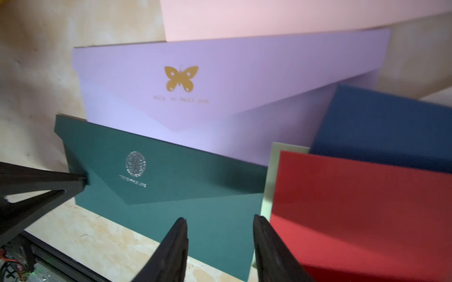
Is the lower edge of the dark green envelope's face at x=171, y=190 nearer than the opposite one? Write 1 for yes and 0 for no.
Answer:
0
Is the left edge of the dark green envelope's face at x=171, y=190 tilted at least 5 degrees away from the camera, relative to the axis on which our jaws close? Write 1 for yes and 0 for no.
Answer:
1
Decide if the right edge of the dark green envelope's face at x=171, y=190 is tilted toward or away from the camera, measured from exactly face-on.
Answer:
Toward the camera.
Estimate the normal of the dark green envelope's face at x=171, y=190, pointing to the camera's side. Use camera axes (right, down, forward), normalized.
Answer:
x=-0.28, y=0.29, z=-0.92
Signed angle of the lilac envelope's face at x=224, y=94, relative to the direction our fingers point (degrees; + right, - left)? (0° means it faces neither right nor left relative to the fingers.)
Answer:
-18
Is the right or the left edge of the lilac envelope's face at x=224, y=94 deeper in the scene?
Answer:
The left edge.
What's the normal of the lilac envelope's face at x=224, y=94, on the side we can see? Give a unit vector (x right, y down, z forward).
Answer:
x=-0.28, y=0.29, z=-0.92
